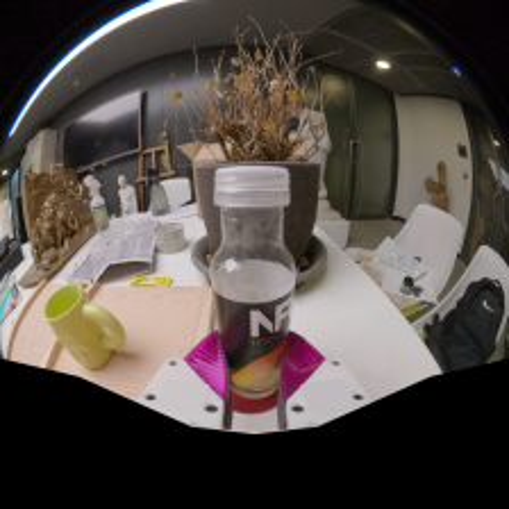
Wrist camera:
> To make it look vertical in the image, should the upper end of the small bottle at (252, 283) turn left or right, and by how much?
Turn it right by 2 deg.
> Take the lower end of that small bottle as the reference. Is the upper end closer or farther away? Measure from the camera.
Closer.
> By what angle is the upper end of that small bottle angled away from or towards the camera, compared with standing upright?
Away from the camera by 14 deg.
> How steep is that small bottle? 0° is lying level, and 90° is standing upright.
76 deg.
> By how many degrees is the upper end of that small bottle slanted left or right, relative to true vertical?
0 deg.
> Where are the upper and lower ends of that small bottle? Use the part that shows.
(248, 166) and (256, 398)
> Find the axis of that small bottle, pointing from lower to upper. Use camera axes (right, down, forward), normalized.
(-0.03, -0.97, -0.25)
